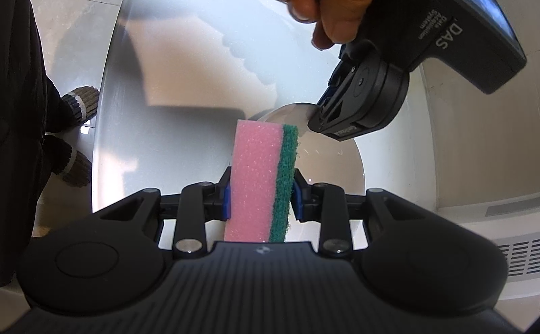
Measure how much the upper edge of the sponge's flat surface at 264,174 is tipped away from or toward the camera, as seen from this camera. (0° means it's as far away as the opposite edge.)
Away by 4°.
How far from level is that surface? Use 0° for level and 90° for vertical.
34°.
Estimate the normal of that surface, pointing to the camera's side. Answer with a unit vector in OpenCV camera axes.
(0.01, -0.09, -1.00)
